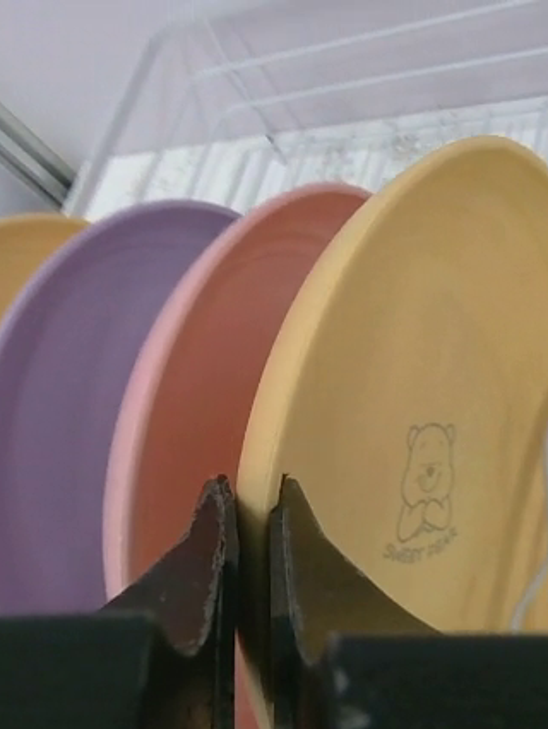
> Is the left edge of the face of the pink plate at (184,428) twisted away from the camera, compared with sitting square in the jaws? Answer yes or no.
No.
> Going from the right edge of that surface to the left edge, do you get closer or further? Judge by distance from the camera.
Closer.
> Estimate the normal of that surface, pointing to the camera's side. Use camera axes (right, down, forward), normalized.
x=0.84, y=0.00, z=-0.54
